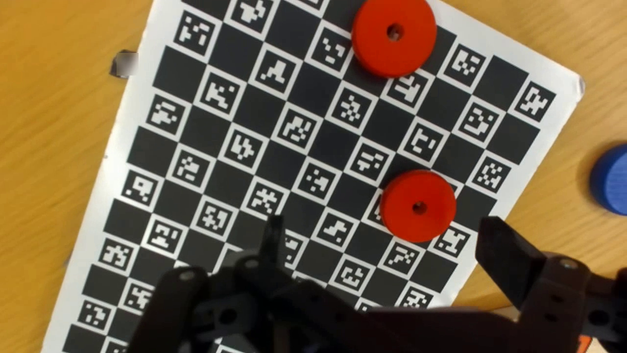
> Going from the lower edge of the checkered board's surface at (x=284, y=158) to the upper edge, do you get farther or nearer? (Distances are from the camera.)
Nearer
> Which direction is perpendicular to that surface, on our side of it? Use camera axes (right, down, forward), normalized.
x=0.02, y=0.25, z=-0.97
